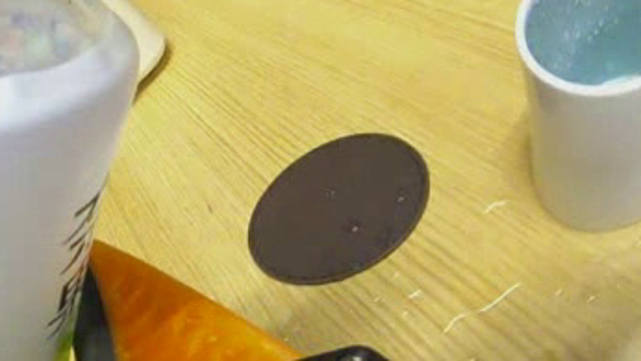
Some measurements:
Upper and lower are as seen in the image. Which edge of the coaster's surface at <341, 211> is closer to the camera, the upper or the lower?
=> the lower edge
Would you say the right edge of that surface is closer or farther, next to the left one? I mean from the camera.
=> closer
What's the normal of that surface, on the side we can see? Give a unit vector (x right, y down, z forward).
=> x=-0.35, y=-0.56, z=-0.75
